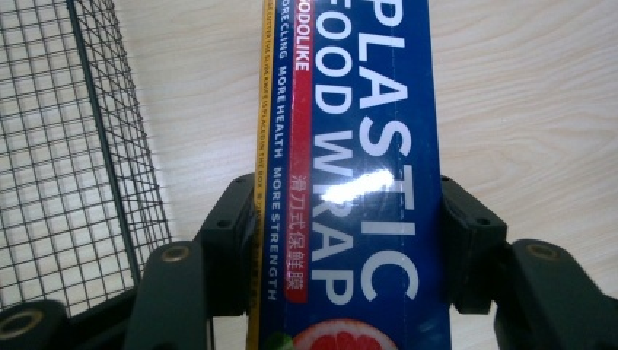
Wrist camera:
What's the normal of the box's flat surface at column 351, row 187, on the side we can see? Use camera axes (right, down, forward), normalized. (0.11, -0.22, -0.97)
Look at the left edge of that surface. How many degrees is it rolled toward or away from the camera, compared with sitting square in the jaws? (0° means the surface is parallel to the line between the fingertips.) Toward by 6°.
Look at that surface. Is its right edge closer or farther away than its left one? Farther away.
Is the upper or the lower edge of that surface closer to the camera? Lower.
